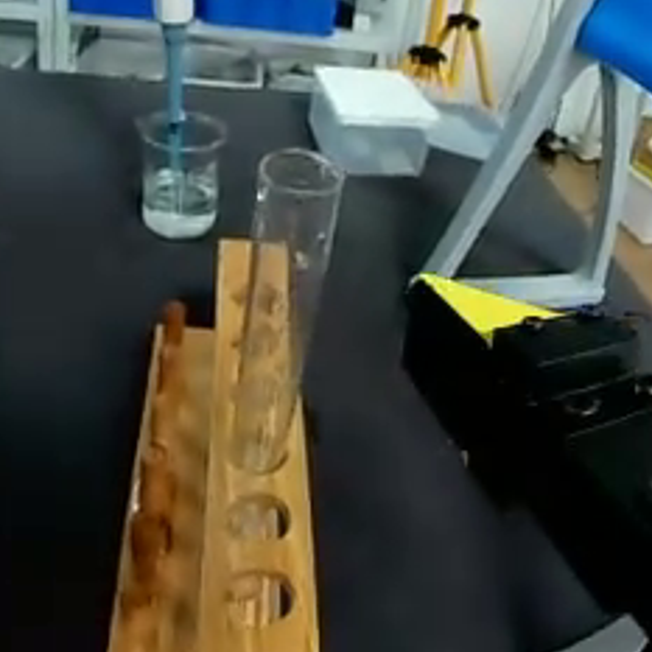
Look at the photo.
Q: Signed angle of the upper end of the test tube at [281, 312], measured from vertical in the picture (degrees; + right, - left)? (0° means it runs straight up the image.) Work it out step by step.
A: Ends: upper [301, 149]; lower [256, 472]
Result: 8
